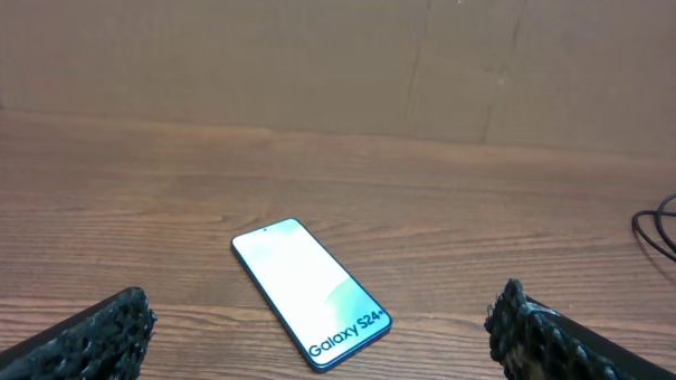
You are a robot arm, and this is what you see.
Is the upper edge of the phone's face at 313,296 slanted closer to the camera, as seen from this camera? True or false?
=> false
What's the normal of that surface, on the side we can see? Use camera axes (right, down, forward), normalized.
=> (0.09, -0.83, -0.54)
